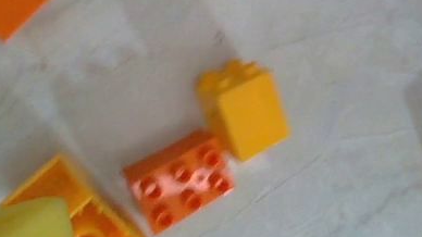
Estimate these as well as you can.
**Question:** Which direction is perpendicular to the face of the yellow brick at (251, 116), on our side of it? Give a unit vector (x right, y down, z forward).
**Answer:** [0.37, 0.23, -0.90]

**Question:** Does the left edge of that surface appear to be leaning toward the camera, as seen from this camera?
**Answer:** yes

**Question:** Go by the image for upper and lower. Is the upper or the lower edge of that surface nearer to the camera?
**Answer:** upper

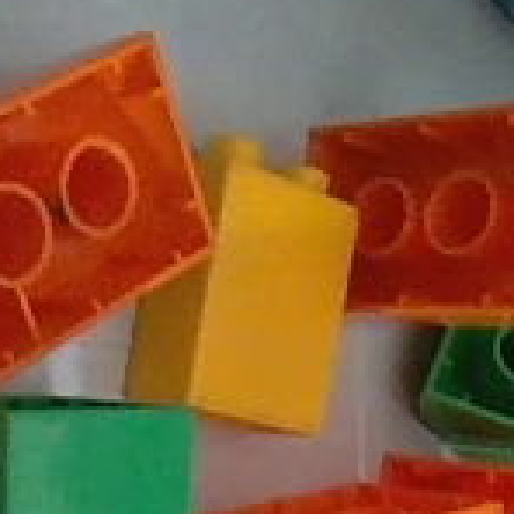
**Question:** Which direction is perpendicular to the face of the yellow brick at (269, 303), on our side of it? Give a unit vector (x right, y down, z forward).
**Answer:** [0.71, -0.01, -0.70]

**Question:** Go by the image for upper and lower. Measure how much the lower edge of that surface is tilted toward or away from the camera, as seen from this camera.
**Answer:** away by 1°

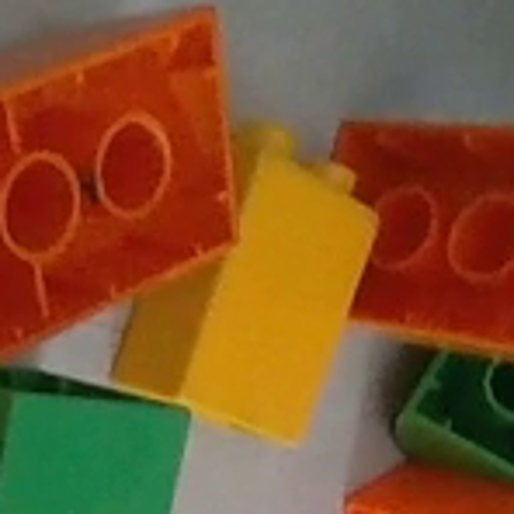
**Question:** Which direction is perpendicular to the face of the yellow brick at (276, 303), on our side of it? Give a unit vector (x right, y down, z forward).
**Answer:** [0.74, 0.13, -0.66]

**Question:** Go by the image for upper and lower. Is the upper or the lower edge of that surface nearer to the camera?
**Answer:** upper

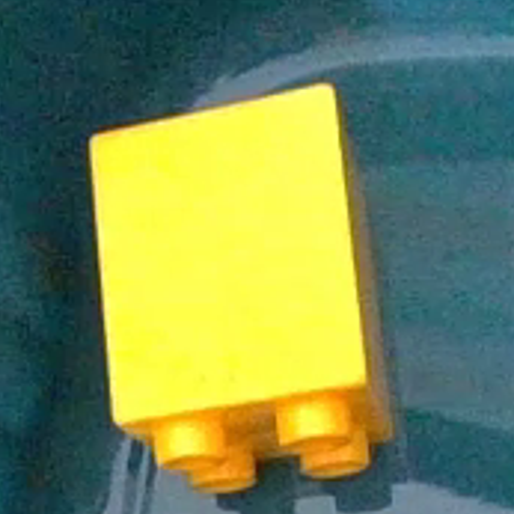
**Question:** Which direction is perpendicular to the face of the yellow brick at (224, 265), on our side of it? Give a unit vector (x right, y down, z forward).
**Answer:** [-0.18, -0.36, -0.91]

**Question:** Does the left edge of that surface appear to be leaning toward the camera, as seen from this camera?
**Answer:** no

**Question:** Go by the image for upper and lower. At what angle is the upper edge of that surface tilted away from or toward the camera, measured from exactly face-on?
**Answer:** away by 21°

